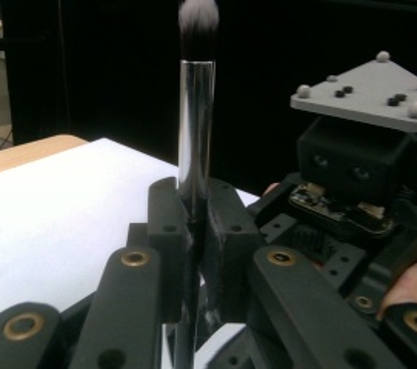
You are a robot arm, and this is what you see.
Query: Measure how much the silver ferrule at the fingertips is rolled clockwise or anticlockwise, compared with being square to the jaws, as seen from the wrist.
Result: clockwise by 1°
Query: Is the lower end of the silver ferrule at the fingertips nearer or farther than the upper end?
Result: farther
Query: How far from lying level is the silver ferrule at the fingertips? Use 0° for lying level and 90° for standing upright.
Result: 76°
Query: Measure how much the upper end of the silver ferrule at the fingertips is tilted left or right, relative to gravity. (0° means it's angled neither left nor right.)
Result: left by 12°
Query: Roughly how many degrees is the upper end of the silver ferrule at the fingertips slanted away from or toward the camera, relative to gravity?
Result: away by 9°
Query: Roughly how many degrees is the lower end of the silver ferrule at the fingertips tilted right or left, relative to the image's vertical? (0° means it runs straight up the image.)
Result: left by 3°
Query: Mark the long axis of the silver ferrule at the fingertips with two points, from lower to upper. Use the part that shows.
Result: (191, 221) and (200, 60)
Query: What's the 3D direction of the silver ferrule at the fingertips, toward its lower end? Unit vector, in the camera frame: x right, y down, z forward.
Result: x=-0.07, y=0.95, z=0.31
